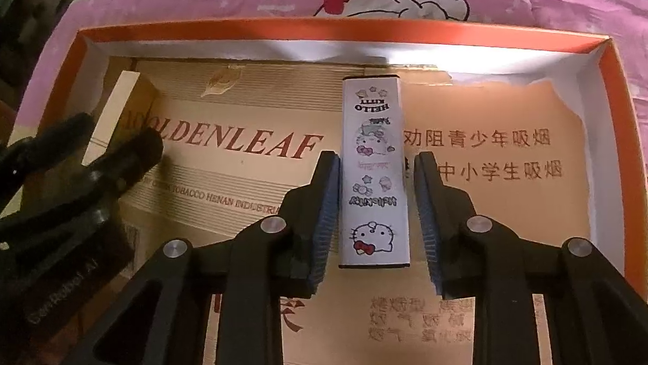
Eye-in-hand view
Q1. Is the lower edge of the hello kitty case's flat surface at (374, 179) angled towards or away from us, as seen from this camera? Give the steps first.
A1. Normal (right, down, forward): x=-0.20, y=-0.24, z=-0.95
Result: Towards.

